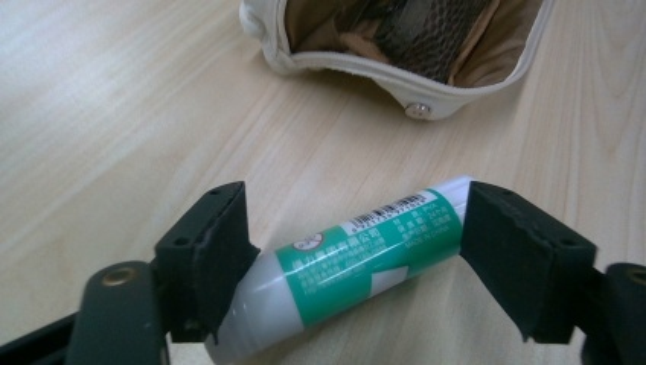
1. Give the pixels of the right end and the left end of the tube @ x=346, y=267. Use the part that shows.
x=482, y=197 and x=203, y=339
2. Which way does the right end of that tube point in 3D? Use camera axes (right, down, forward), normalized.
[0.89, -0.38, 0.26]
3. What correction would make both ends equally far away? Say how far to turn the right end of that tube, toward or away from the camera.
turn it toward the camera by 15 degrees
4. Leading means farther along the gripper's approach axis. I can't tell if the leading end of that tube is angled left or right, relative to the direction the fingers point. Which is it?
right
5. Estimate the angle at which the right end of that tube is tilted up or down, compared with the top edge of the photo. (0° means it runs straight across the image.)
up by 27 degrees
